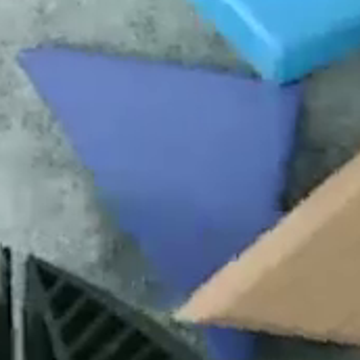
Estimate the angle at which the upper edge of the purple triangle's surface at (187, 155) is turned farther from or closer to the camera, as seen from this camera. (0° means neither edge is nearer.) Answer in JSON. {"direction": "farther", "degrees": 9}
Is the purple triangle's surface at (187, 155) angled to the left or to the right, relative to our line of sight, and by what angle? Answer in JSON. {"direction": "left", "degrees": 3}
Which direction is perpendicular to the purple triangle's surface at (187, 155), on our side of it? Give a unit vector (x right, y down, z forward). x=-0.07, y=-0.14, z=-0.99
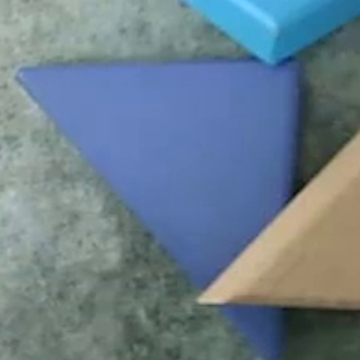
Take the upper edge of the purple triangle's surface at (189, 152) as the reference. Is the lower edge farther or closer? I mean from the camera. Closer.
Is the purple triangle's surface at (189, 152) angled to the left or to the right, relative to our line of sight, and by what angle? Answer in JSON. {"direction": "left", "degrees": 3}
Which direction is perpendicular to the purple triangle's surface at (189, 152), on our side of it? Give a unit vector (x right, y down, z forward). x=-0.06, y=-0.17, z=-0.98
